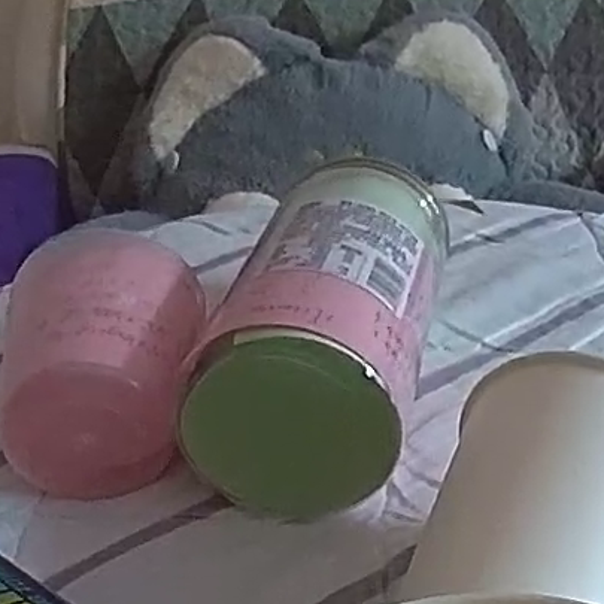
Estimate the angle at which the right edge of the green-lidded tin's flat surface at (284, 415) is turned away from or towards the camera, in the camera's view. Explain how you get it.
Normal (right, down, forward): x=-0.19, y=0.42, z=-0.89
Result: Towards by 14°
